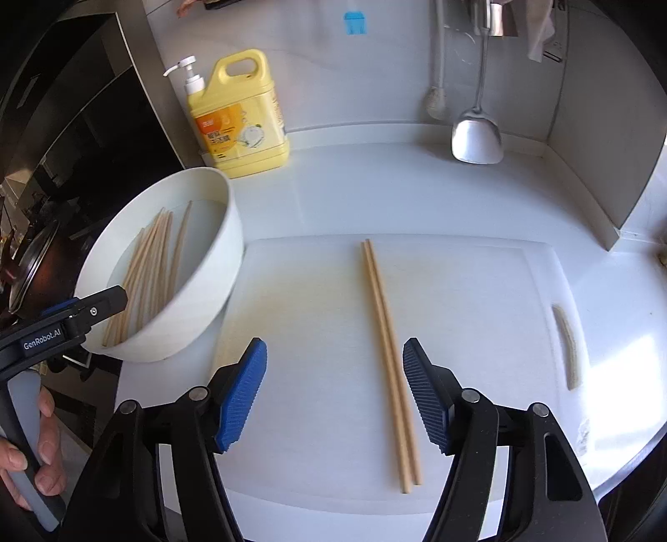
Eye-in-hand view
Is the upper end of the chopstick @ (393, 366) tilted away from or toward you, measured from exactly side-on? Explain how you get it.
Ends: upper (366, 239); lower (412, 491)
Axis, lower to upper (right, down, forward): x=-0.10, y=-0.81, z=0.57
Result: away
